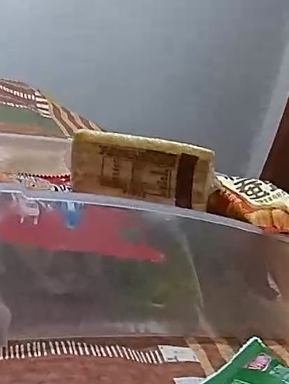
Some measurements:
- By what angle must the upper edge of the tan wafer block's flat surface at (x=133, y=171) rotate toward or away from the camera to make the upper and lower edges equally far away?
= Turn it away from the camera by 6 degrees.
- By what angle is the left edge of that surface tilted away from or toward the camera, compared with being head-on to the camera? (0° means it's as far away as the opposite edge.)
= Away from the camera by 4 degrees.
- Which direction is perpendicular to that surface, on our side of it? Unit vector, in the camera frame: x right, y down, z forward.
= [-0.05, 0.15, -0.99]
